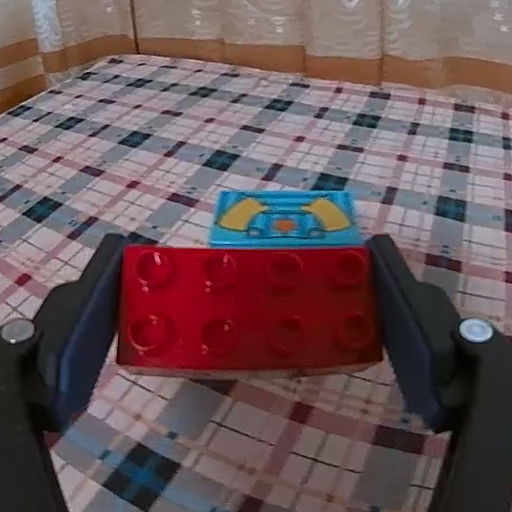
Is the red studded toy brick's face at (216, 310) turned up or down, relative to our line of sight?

up

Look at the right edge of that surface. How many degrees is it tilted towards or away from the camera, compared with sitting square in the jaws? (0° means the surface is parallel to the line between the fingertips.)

towards by 2 deg

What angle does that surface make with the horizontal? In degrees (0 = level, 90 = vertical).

28 deg

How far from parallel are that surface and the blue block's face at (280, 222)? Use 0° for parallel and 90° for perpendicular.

28 deg

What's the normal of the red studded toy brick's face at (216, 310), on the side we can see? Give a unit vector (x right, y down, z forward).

x=-0.01, y=-0.33, z=-0.95

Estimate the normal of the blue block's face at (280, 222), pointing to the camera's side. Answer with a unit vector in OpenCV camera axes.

x=-0.03, y=-0.73, z=-0.68

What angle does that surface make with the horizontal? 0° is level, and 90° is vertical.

0 deg

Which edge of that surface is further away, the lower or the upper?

upper

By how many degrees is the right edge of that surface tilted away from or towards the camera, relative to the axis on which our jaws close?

towards by 3 deg

